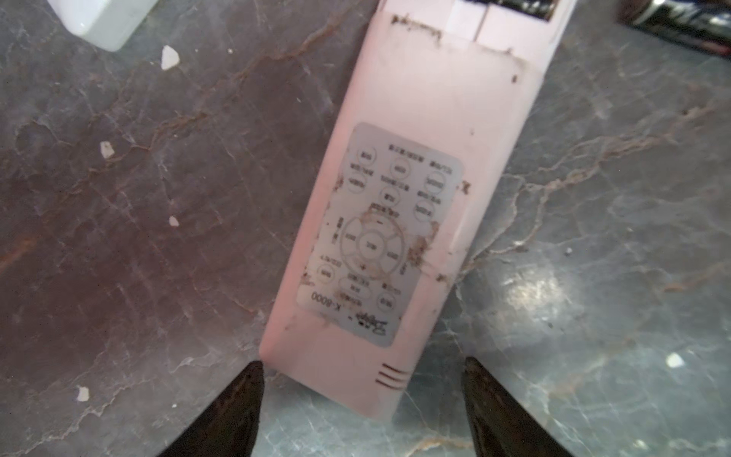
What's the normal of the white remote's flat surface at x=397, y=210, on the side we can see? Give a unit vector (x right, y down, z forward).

x=-0.14, y=0.08, z=-0.99

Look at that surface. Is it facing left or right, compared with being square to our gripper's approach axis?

left

